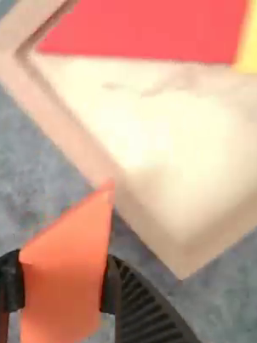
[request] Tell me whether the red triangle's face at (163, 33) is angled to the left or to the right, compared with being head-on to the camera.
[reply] Right
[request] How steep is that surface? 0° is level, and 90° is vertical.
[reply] 2 degrees
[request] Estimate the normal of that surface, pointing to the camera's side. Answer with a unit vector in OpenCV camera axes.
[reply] (0.15, 0.32, -0.94)
